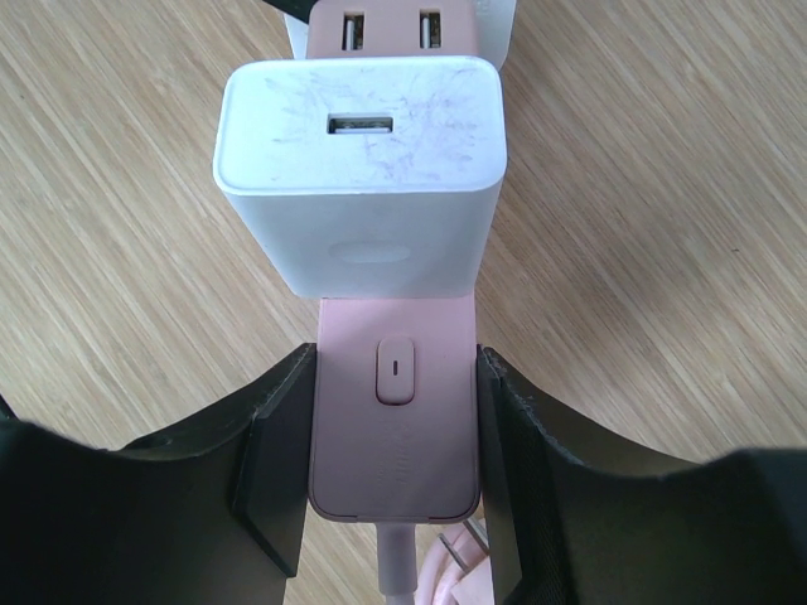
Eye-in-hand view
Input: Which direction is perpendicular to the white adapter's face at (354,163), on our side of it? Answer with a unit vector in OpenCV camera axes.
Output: [-0.03, -0.31, -0.95]
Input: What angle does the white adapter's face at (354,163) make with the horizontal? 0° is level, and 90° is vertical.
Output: 26°
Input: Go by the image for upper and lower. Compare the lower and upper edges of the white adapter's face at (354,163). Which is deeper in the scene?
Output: Upper
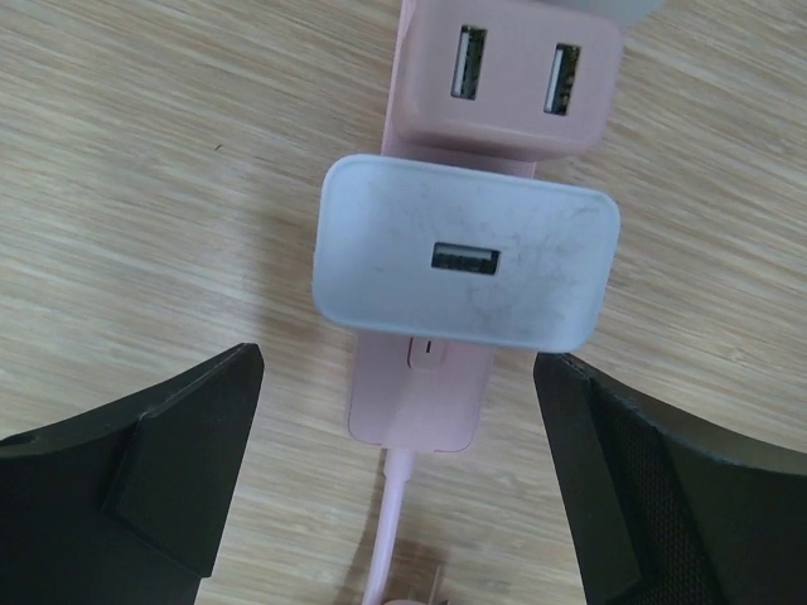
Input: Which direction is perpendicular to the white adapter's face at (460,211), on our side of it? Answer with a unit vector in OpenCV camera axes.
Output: [0.05, 0.26, -0.96]
